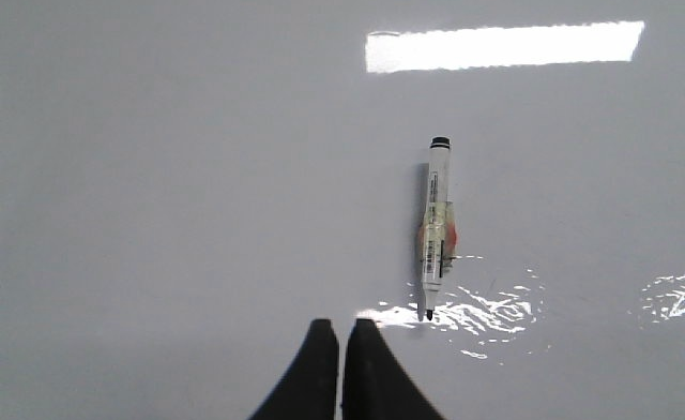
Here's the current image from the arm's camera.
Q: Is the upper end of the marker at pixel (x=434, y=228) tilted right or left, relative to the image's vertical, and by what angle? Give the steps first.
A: Ends: upper (x=441, y=137); lower (x=428, y=319)
Result: 4° right
